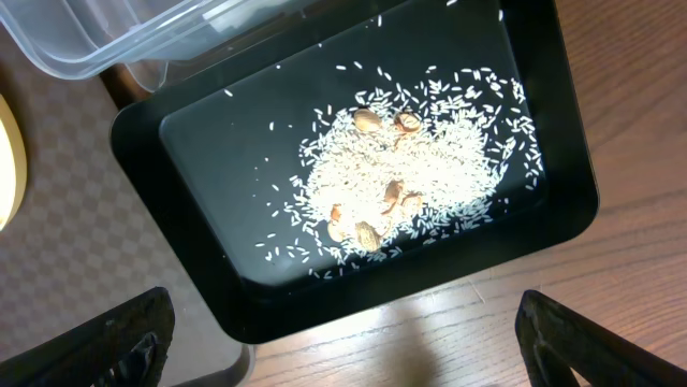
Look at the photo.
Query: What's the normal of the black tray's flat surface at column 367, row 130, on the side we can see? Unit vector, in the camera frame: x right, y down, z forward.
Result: (-0.03, 0.31, -0.95)
